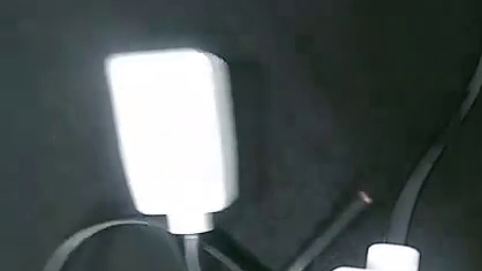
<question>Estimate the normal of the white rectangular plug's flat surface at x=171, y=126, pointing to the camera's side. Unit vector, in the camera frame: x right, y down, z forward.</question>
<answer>x=-0.29, y=0.17, z=-0.94</answer>
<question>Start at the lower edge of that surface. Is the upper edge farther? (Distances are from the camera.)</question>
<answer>No.</answer>
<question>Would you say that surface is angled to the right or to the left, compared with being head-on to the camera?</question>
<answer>To the left.</answer>
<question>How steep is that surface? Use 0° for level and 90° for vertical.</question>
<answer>7°.</answer>
